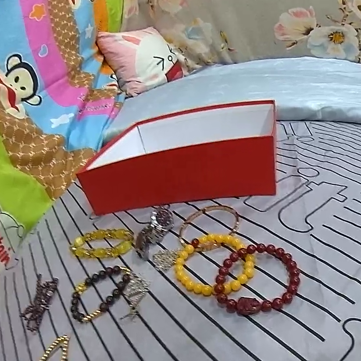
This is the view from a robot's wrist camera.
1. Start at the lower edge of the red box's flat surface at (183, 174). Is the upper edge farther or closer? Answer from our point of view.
closer
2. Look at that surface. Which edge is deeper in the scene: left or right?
the left edge
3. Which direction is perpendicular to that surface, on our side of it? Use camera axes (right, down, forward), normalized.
(-0.25, 0.52, -0.82)
